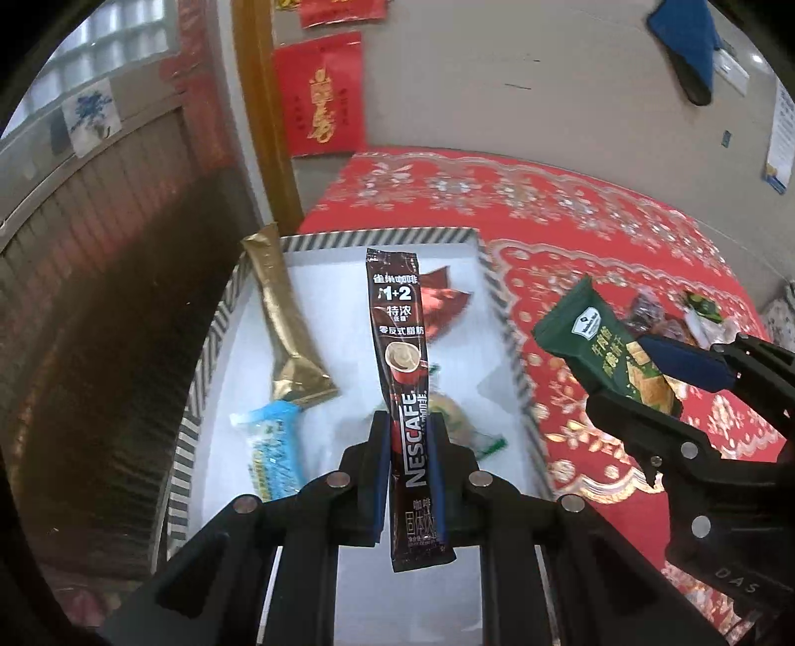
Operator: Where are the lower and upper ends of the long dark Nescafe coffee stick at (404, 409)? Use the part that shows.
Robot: (418, 570) and (391, 247)
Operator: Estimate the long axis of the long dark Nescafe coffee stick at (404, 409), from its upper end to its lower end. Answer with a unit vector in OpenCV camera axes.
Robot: (0.07, 0.89, -0.45)
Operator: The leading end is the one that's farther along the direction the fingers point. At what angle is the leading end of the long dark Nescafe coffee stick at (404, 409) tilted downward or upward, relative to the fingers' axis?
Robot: Up by 51°
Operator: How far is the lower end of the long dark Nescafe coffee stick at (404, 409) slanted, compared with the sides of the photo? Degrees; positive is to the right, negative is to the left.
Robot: 5
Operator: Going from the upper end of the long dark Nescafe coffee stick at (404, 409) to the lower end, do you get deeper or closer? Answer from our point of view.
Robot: Closer
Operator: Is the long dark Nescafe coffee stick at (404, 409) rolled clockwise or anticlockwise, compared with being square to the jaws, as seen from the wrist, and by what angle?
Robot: Anticlockwise by 6°
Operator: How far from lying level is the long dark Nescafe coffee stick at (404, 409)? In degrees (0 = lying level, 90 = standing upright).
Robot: 12°
